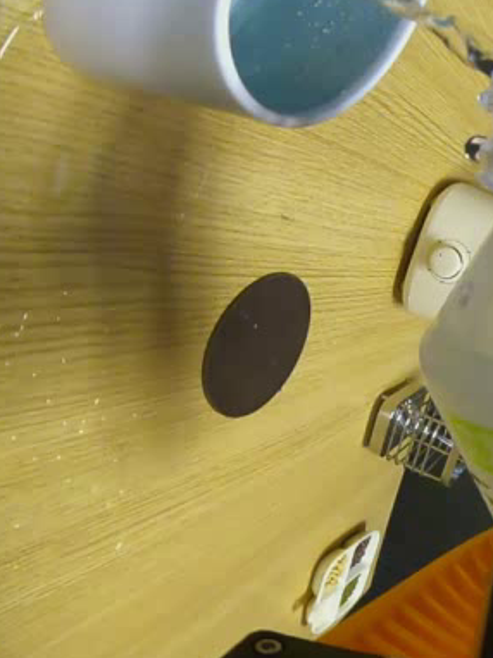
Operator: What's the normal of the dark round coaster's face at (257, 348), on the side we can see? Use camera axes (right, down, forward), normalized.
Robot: x=0.72, y=0.36, z=-0.59
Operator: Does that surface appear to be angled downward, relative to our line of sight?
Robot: Yep
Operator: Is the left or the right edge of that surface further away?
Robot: Right
